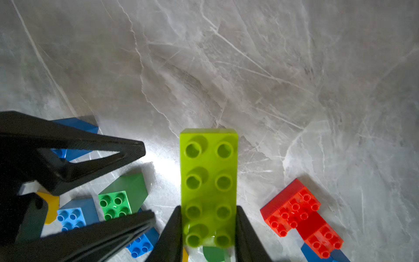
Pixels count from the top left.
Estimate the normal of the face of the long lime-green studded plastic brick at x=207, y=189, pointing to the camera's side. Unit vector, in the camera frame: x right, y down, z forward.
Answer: x=0.00, y=0.09, z=-1.00
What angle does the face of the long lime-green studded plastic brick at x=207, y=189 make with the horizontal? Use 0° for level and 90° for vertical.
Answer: 6°
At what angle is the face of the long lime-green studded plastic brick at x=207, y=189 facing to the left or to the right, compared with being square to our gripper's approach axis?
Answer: 0°
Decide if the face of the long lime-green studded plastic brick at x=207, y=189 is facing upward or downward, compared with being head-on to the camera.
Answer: down
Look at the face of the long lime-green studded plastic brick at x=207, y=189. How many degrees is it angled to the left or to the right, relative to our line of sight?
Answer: 1° left
